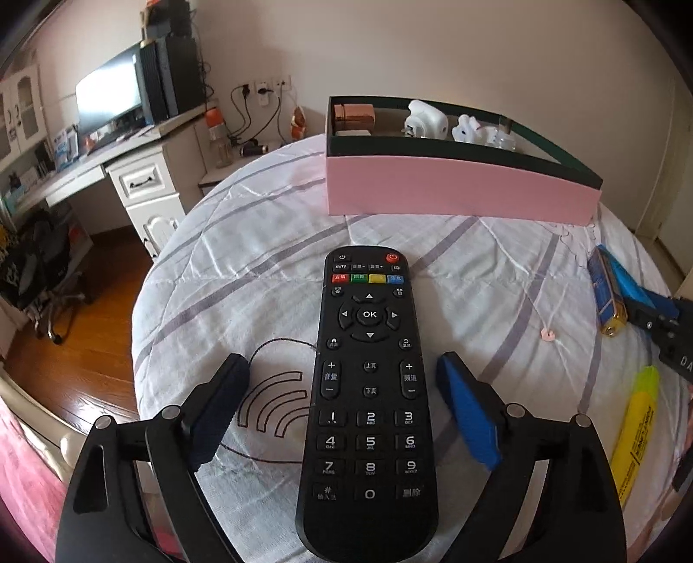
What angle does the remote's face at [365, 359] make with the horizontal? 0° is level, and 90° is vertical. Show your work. Normal (right, down, forward): (-0.01, -0.70, -0.71)
Up: (0.00, -0.69, -0.72)
Result: 1 degree
